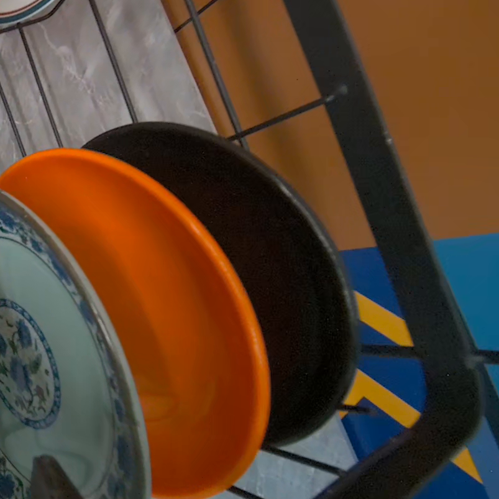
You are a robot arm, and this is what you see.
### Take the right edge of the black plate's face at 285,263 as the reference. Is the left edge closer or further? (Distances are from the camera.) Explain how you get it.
Normal (right, down, forward): [-0.23, 0.21, -0.95]
Result: Further.

